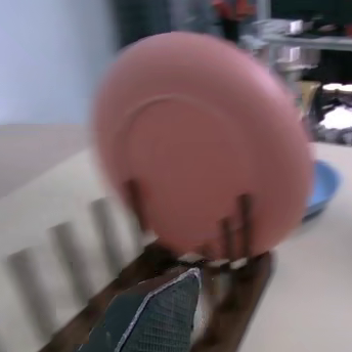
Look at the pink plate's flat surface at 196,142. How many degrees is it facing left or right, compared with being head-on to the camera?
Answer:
left by 28°
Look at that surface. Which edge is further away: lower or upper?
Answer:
the lower edge
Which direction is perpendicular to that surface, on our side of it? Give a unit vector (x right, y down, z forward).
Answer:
[-0.48, 0.40, -0.78]
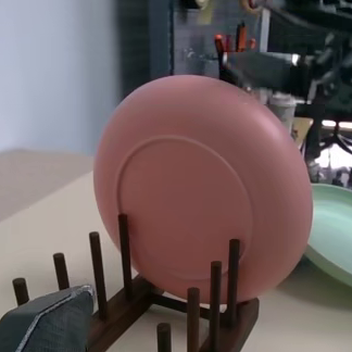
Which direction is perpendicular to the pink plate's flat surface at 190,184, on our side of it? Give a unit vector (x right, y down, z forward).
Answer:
[-0.47, 0.30, -0.83]
